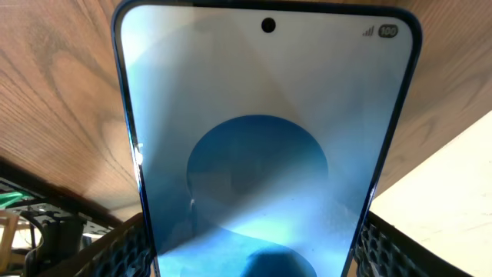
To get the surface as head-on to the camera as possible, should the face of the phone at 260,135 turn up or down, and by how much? Turn it up by 23 deg
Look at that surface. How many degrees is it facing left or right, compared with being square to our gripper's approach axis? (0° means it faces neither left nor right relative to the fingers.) Left by 1 deg
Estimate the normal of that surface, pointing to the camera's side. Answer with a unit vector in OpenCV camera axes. [-0.03, 0.40, -0.92]
